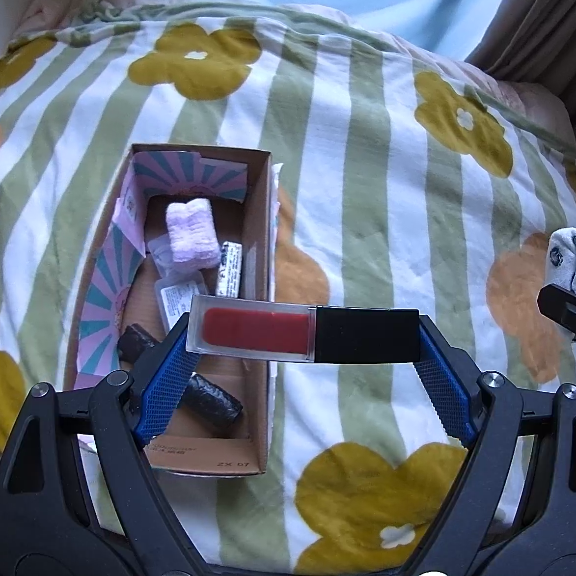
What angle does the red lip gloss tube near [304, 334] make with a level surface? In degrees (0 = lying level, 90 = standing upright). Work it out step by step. Ends: left [188, 322]; right [420, 337]
Axis, right to left (right, down, forward): (-1.00, -0.08, -0.03)
Up: (0.12, -0.25, -0.96)
Result: 4 degrees.
